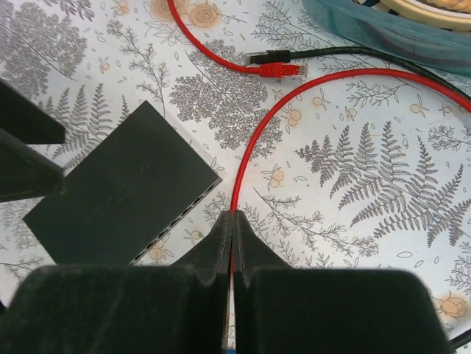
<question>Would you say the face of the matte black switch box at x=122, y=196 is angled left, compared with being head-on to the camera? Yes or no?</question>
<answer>Yes</answer>
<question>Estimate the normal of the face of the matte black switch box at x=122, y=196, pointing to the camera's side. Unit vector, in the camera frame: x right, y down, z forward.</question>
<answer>x=-0.10, y=-0.13, z=-0.99</answer>
